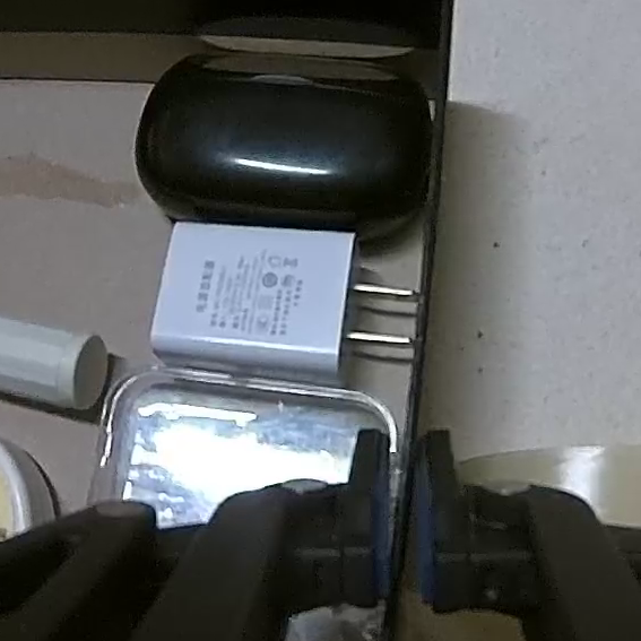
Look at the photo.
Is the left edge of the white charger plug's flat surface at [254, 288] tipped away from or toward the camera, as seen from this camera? Away.
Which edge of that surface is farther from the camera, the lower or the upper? Upper.
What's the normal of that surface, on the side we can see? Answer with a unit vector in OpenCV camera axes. [-0.13, -0.29, -0.95]
